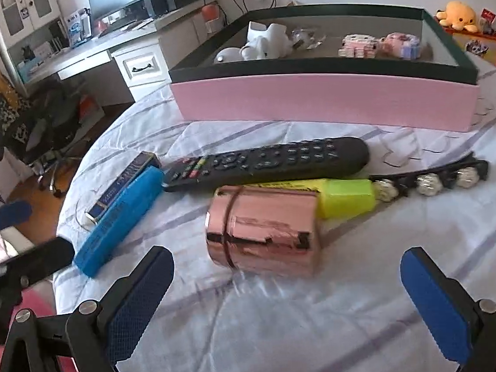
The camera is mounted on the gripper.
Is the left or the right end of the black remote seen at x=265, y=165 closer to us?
right
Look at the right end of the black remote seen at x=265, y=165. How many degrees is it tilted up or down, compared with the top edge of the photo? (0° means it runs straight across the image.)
7° up
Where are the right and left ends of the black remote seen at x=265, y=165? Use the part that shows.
x=369, y=153 and x=161, y=178
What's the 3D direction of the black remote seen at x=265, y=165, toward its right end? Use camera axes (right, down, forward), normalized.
(0.96, -0.10, -0.24)
